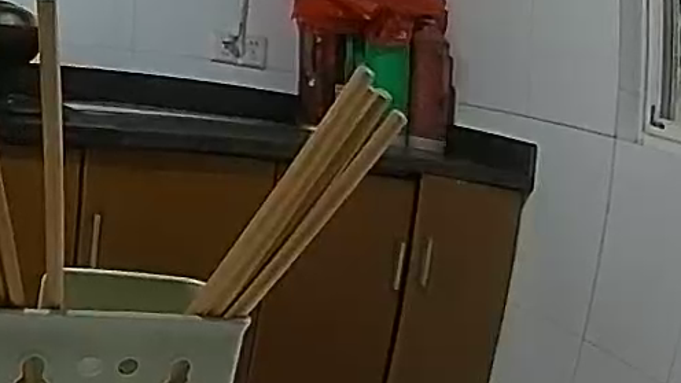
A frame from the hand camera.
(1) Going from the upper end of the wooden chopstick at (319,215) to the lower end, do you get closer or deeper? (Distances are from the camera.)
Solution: deeper
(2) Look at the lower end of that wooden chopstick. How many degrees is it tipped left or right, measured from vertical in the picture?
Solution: 39 degrees left
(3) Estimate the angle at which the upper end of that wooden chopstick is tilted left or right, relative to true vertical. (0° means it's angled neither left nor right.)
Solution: 30 degrees right
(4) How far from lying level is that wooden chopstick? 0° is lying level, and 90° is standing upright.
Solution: 59 degrees
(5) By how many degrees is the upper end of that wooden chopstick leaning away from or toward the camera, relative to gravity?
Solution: 8 degrees toward the camera
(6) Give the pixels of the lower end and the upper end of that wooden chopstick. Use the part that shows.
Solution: (233,317) and (400,111)
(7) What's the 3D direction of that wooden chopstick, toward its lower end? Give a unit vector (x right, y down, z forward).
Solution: (-0.65, 0.74, 0.18)
